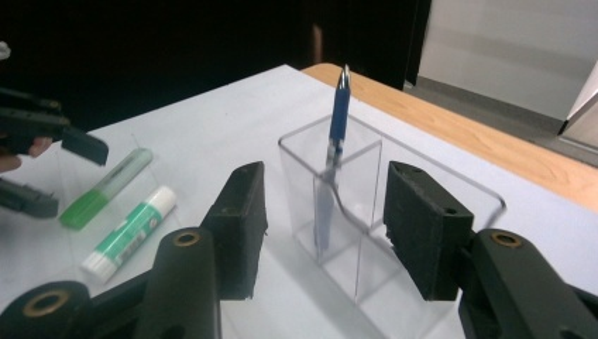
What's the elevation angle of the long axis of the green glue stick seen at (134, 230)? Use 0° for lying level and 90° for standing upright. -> 0 deg
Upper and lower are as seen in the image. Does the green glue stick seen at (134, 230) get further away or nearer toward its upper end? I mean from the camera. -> Further away
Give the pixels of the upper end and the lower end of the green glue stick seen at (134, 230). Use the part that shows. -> (172, 191) and (89, 275)
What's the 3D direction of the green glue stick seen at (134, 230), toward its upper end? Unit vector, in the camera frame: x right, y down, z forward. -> [0.36, -0.61, 0.70]
